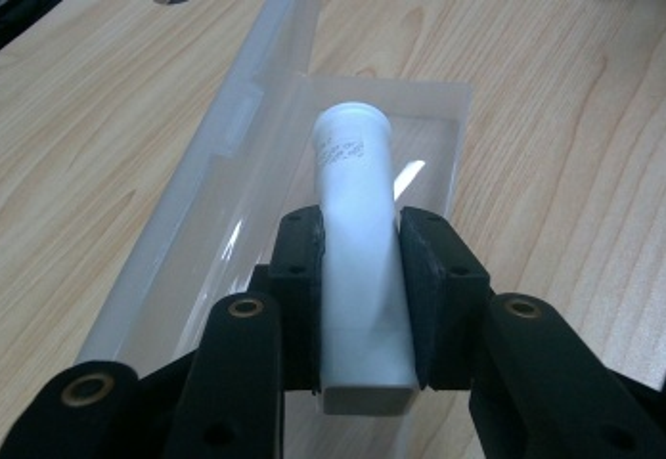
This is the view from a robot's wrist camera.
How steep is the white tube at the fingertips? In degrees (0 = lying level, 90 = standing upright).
5 degrees
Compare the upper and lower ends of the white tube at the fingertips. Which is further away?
Upper
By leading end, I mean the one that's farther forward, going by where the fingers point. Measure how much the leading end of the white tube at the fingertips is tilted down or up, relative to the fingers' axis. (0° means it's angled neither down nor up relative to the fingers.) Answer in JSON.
{"direction": "up", "degrees": 39}
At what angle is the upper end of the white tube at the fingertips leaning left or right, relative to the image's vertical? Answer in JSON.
{"direction": "left", "degrees": 3}
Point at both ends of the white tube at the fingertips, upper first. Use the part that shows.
(354, 101) and (370, 415)
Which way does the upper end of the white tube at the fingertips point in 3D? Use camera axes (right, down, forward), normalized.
(0.00, -0.83, 0.55)
